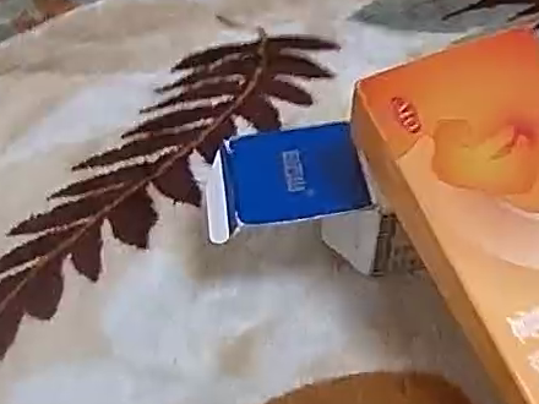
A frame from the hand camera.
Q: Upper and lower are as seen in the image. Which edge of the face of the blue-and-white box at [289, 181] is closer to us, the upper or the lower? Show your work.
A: Normal (right, down, forward): (-0.11, -0.66, -0.74)
Result: Lower.
